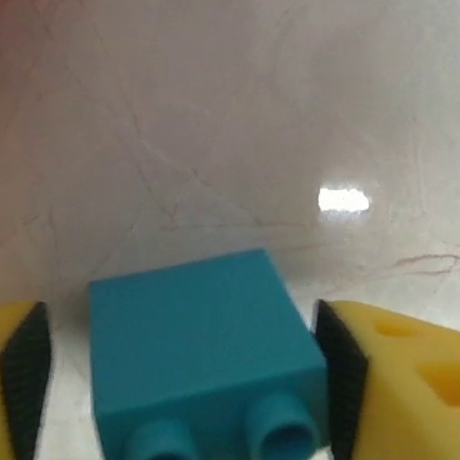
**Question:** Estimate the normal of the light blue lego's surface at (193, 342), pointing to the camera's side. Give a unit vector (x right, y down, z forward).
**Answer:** (-0.05, -0.86, -0.51)

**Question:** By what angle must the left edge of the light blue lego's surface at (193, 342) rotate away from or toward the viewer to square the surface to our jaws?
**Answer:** Turn it 5 deg toward the viewer

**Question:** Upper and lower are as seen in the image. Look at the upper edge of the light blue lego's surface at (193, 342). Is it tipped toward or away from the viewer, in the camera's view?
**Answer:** Away from the viewer

